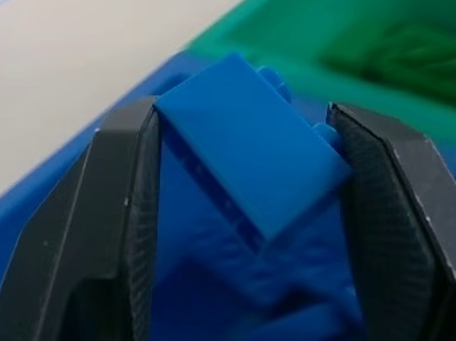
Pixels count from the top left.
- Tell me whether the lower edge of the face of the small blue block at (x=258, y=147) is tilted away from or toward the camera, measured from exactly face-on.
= toward
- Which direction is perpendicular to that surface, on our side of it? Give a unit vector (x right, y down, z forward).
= (-0.05, -0.54, -0.84)
